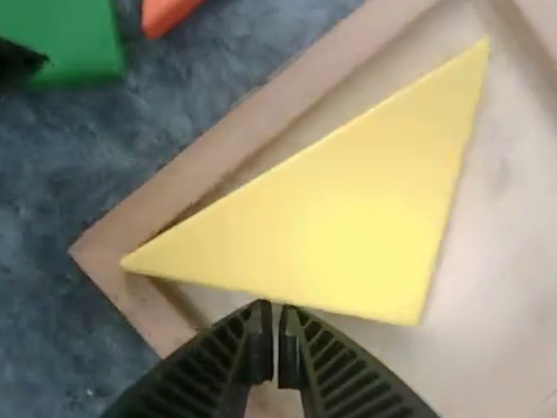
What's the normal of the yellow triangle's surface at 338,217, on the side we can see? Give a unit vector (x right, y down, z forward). x=0.09, y=0.03, z=-1.00
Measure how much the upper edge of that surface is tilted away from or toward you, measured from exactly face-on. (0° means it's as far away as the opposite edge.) 3° toward
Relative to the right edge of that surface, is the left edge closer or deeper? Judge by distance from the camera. closer
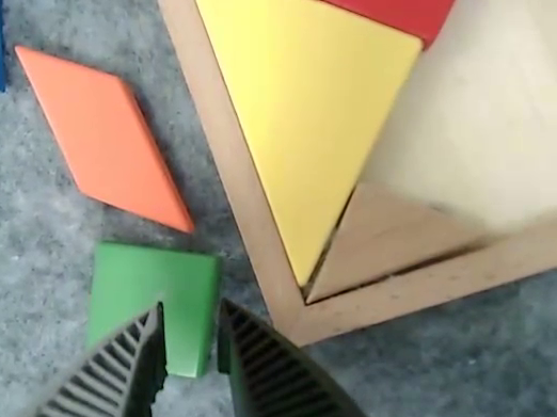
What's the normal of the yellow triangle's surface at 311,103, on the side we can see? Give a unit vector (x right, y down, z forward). x=-0.03, y=-0.06, z=-1.00
